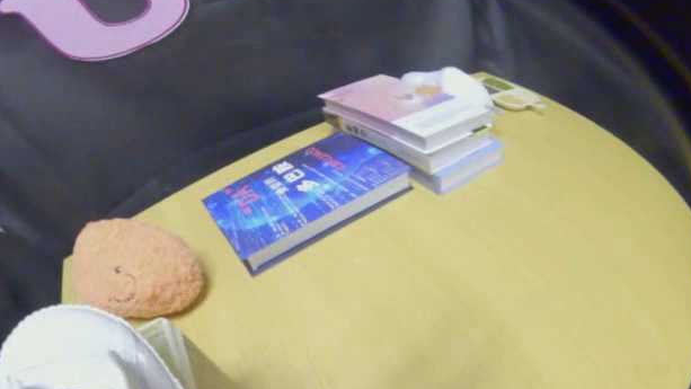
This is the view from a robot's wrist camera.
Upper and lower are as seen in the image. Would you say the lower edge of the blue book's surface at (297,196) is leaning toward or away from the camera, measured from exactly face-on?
toward the camera

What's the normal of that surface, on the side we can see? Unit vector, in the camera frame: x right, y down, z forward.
x=-0.15, y=-0.77, z=-0.62

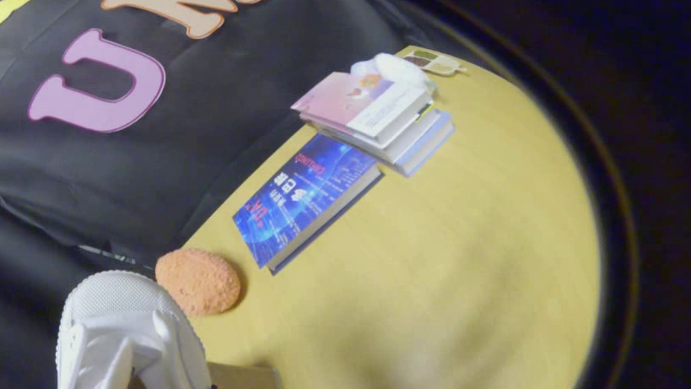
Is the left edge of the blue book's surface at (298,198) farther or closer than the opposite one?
farther

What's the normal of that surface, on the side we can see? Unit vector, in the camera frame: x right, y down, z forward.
x=-0.43, y=-0.56, z=-0.71

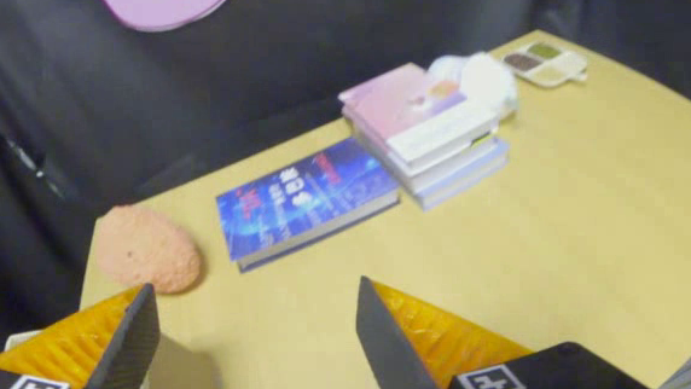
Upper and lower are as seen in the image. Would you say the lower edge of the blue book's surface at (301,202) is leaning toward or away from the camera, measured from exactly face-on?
toward the camera

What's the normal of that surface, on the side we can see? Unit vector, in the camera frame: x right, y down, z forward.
x=-0.22, y=-0.68, z=-0.70

